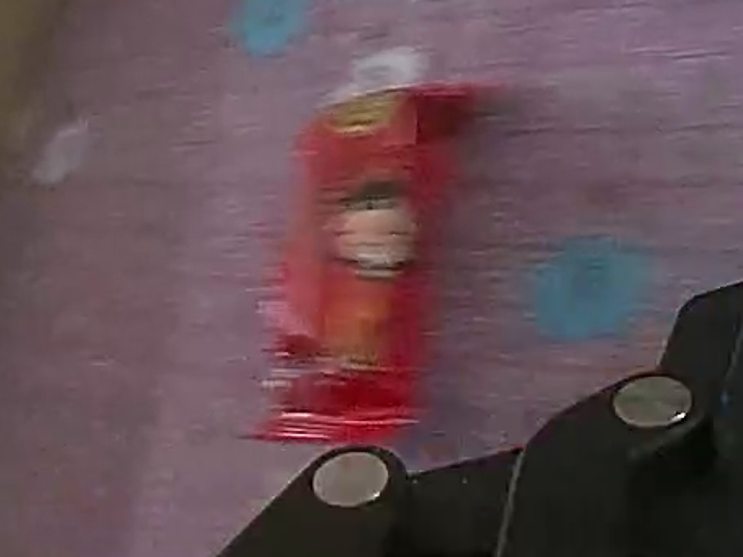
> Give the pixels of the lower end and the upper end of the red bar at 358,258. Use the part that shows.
327,457 and 404,60
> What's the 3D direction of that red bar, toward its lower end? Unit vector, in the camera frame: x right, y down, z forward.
x=-0.22, y=0.96, z=-0.15
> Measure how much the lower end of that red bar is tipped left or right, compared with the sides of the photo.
11 degrees left.
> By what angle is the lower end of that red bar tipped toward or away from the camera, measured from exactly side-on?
10 degrees toward.
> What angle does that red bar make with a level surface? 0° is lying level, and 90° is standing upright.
2 degrees.
